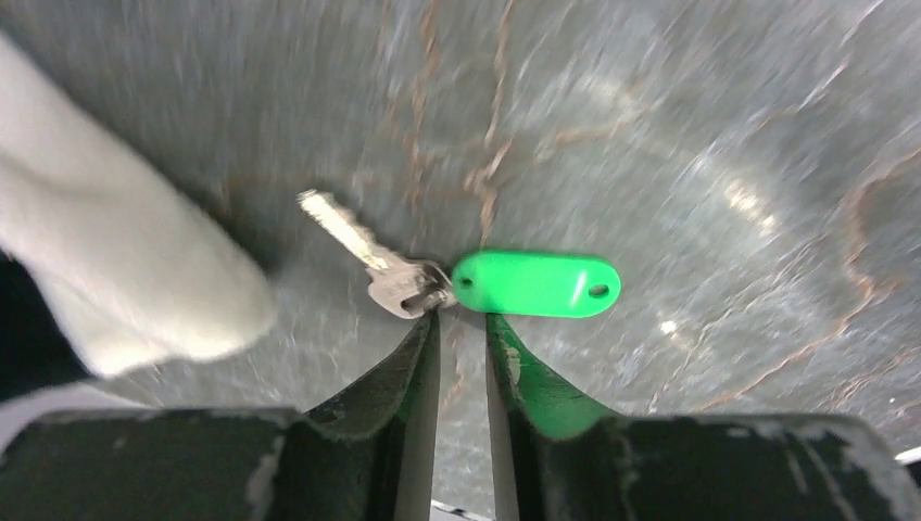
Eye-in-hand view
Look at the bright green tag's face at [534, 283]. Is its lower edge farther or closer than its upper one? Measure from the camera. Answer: Farther.
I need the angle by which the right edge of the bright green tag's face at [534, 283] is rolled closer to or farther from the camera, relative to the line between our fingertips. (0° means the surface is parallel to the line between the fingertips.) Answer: Closer by 2°.
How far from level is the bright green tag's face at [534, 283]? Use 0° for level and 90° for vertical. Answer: 3°.
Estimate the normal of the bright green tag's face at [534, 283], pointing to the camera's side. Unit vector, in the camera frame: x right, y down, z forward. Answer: [-0.05, 0.62, -0.78]
